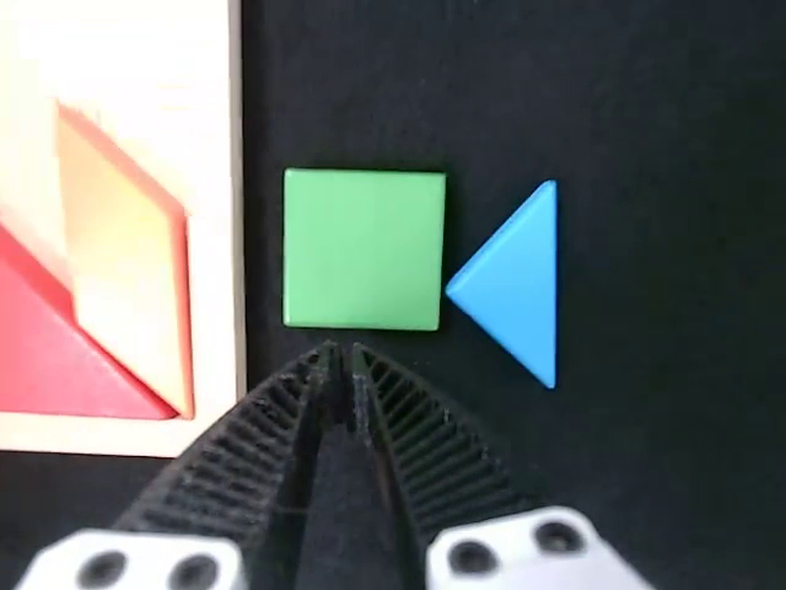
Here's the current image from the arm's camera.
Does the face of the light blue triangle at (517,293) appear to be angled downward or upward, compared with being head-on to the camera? down
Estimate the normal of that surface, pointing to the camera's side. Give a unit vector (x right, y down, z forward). x=0.00, y=0.18, z=-0.98
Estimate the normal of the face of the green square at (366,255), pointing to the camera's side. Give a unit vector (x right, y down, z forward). x=-0.02, y=0.17, z=-0.99
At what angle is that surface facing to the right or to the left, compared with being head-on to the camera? 4° left
